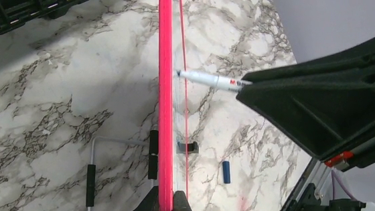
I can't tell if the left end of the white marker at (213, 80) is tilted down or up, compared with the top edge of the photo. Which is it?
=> Up.
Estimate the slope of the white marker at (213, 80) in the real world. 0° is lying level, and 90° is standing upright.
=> 39 degrees.
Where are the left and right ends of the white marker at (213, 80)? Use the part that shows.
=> (176, 73) and (249, 88)
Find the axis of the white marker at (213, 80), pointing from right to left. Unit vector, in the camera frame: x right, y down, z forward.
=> x=-0.97, y=-0.22, z=0.08
